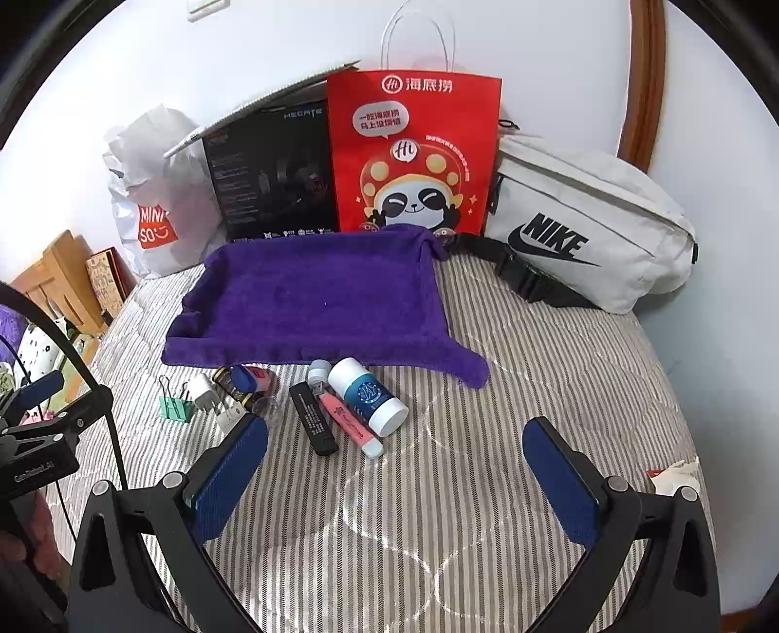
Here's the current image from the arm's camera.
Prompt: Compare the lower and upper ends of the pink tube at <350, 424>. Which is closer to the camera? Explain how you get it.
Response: Ends: upper <321, 392>; lower <380, 455>
Axis, lower to upper (right, down, forward): (-0.68, -0.51, 0.53)
Result: lower

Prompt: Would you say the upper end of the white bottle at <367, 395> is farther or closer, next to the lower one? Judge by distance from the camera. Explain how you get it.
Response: Ends: upper <336, 364>; lower <398, 426>
Axis, lower to upper (right, down, forward): (-0.68, -0.53, 0.51)
Result: farther

